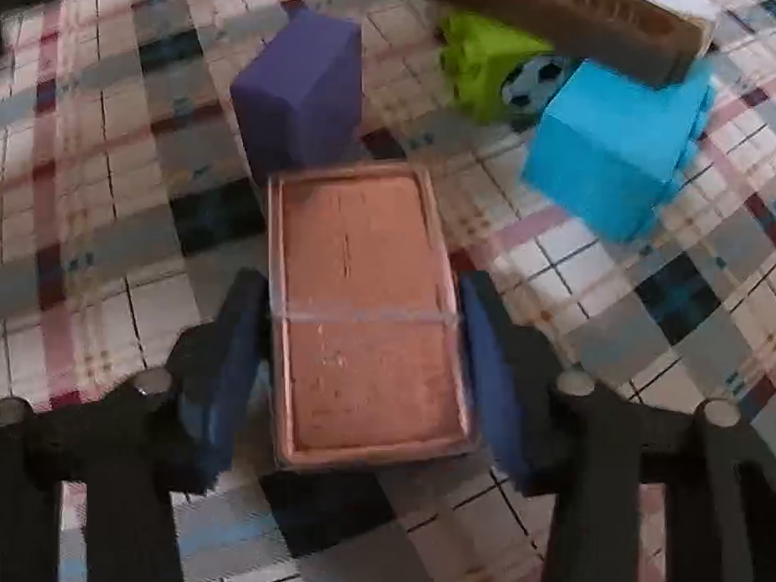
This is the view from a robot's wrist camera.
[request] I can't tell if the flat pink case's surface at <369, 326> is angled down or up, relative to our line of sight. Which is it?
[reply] Up
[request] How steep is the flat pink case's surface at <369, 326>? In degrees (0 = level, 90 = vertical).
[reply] 1°
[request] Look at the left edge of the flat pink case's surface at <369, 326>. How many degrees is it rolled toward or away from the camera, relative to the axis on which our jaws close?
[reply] 1° away from the camera
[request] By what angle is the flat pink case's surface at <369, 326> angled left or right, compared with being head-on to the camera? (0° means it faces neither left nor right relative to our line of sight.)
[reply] 0°
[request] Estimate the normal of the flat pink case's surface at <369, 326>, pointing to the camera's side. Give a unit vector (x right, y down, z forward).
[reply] [0.03, -0.39, -0.92]
